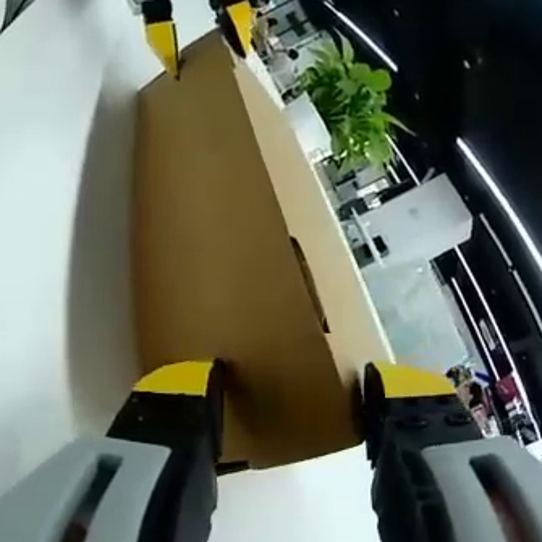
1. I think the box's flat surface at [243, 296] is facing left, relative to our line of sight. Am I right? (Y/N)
Y
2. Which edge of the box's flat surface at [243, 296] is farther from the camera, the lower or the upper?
Upper
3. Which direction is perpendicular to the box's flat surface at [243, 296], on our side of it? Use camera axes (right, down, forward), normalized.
[-0.48, -0.31, -0.82]
